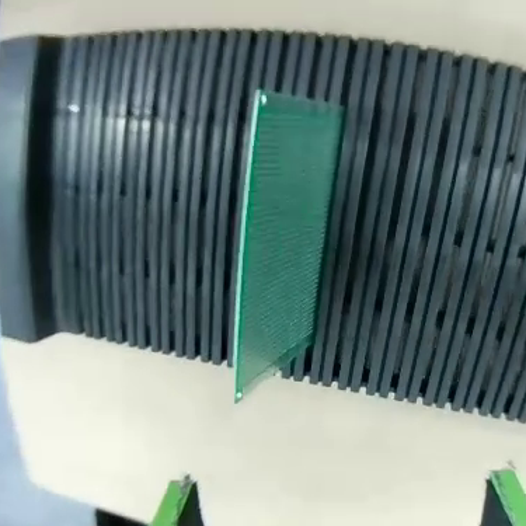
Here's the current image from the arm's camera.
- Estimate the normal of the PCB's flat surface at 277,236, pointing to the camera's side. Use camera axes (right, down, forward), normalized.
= [0.86, 0.21, -0.46]
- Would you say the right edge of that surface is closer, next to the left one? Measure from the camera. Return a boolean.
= False
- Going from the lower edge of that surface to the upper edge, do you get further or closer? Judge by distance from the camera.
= Closer
